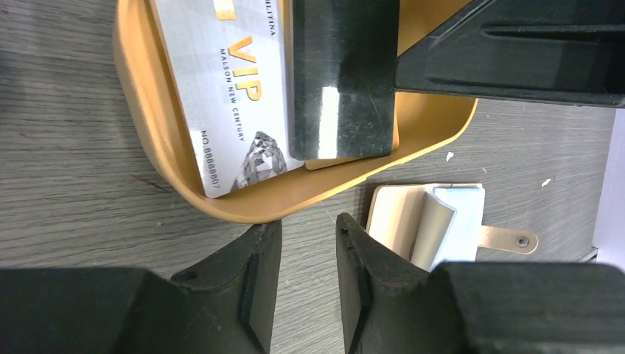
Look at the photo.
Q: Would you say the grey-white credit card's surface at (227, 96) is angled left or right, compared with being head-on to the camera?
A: right
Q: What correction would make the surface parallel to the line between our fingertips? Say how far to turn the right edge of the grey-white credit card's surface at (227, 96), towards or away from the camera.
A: turn it 32 degrees towards the camera
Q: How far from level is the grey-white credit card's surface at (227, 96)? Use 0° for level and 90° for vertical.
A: 4 degrees
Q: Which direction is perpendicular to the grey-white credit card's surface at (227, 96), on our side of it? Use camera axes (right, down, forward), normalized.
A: (0.53, 0.16, -0.83)
